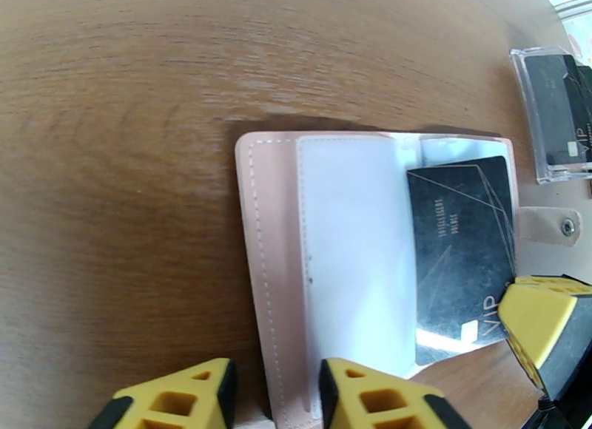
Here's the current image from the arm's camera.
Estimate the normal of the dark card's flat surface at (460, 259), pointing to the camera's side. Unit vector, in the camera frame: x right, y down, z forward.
(0.08, 0.04, -1.00)
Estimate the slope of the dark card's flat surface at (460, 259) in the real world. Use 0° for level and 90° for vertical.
18 degrees
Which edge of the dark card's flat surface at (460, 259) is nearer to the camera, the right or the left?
left
